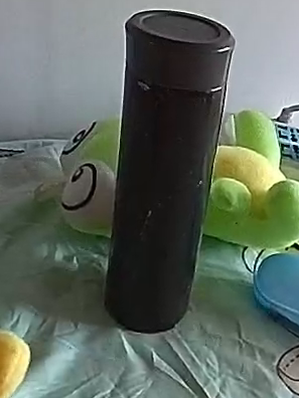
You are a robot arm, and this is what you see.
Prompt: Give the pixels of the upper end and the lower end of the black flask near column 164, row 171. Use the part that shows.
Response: column 182, row 11 and column 138, row 333

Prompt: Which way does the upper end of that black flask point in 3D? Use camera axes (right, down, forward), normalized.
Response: x=0.13, y=-0.85, z=-0.51

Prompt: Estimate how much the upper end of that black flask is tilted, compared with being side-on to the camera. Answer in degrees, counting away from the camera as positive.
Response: -30

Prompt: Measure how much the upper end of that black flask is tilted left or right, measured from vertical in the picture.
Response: 8° right

